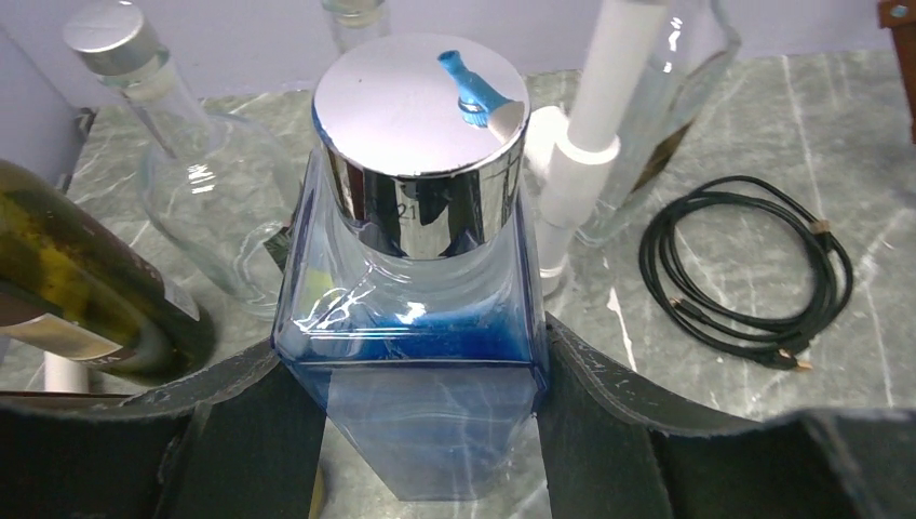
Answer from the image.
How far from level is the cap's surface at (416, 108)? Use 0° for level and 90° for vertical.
2 degrees
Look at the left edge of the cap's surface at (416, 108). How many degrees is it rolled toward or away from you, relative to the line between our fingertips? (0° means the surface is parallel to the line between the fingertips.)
1 degree toward
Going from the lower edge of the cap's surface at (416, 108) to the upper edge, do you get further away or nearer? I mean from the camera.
Further away
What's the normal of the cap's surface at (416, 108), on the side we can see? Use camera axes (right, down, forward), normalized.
[0.01, -0.50, -0.87]
